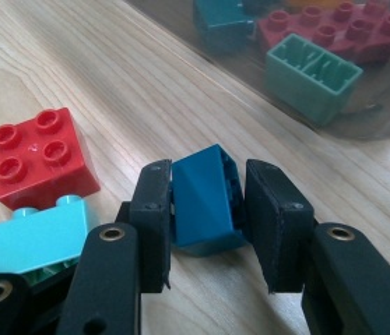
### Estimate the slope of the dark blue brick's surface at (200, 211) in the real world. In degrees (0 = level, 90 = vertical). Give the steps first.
Normal (right, down, forward): x=-0.43, y=-0.50, z=-0.75
Up: x=-0.05, y=-0.53, z=-0.85
Result: 23 degrees

